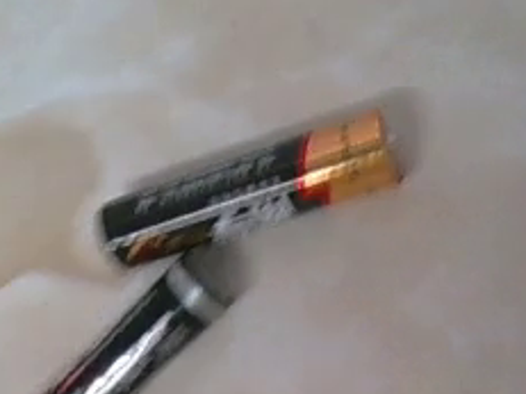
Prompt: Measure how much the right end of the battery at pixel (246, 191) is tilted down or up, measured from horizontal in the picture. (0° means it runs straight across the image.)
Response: Up by 18°.

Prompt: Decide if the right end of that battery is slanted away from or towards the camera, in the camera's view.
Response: Towards.

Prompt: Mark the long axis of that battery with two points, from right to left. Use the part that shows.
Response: (393, 143) and (100, 239)

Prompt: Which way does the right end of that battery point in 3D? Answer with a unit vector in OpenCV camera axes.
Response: x=0.91, y=-0.29, z=-0.28

